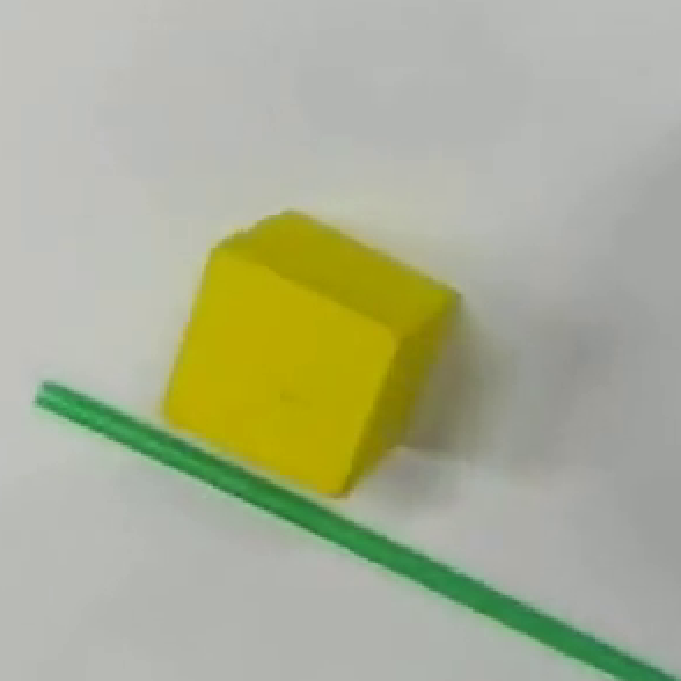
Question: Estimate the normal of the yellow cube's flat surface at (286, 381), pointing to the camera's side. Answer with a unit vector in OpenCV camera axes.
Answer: x=-0.31, y=0.32, z=-0.89

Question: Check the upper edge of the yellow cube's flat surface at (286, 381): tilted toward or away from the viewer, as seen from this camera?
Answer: Toward the viewer

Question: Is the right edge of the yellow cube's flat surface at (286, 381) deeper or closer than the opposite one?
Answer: Closer

